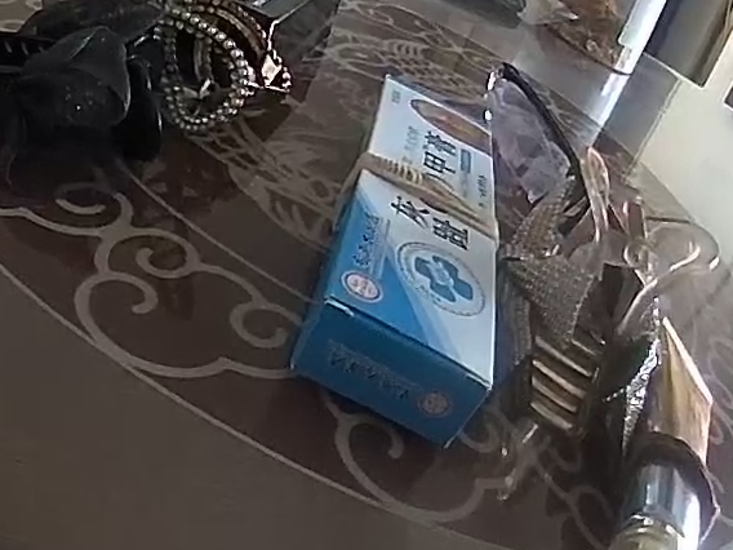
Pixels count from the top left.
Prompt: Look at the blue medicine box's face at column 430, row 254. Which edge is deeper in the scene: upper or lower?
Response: Upper.

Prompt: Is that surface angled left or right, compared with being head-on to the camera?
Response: Right.

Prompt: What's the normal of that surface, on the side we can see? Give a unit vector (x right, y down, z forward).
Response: [0.42, -0.73, -0.54]

